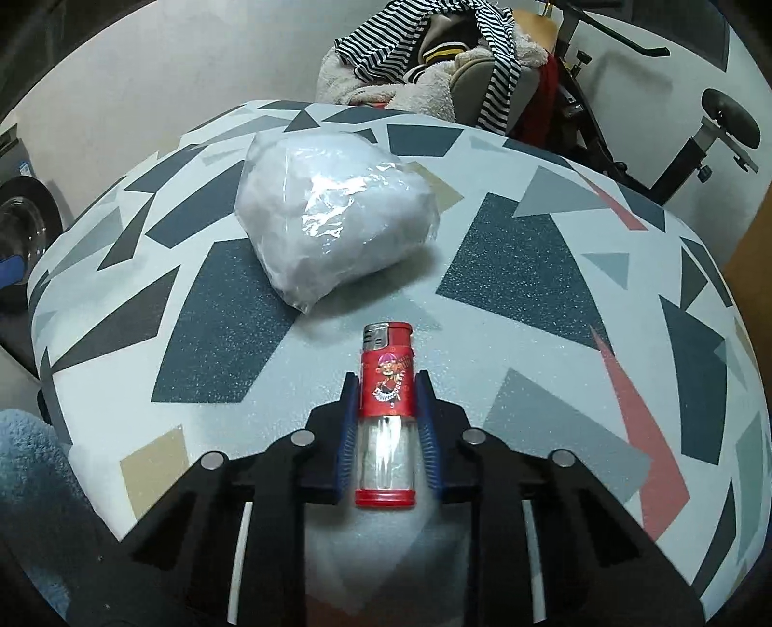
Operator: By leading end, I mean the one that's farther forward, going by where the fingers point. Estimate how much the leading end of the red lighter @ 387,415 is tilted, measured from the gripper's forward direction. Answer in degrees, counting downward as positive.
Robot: -43
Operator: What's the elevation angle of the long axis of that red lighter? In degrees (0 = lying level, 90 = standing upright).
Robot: 5 degrees
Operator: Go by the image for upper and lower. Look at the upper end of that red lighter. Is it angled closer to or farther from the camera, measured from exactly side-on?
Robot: farther
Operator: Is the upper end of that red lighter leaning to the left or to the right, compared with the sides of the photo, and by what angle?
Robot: 2 degrees right
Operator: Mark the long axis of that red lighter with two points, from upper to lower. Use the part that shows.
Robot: 391,322 and 383,508
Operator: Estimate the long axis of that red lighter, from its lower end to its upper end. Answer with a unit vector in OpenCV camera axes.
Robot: (0.04, -0.85, 0.52)
